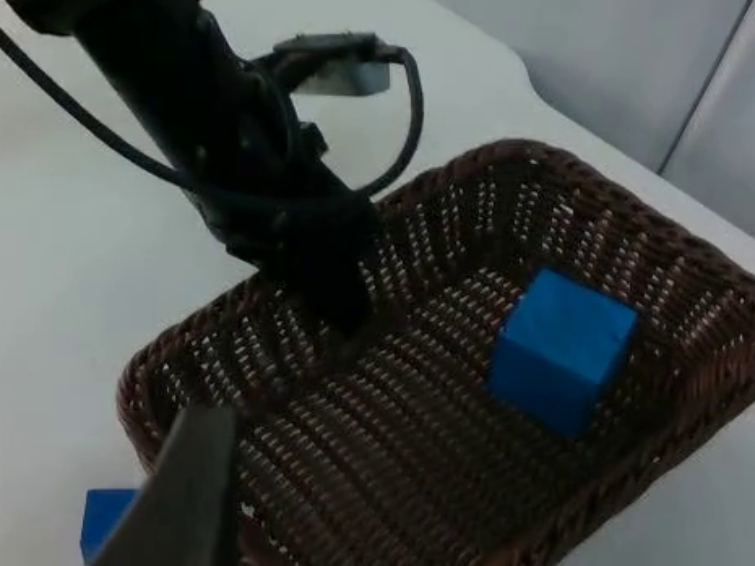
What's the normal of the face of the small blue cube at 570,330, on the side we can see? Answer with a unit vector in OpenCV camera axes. x=0.12, y=-0.57, z=-0.82
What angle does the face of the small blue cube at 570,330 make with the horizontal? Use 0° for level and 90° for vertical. 1 deg
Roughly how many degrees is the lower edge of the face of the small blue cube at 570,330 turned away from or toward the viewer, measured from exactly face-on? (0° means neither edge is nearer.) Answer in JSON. {"direction": "toward", "degrees": 33}
